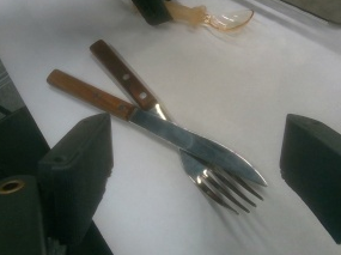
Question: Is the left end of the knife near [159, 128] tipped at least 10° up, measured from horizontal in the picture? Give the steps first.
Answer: Ends: left [49, 74]; right [268, 180]
Result: yes

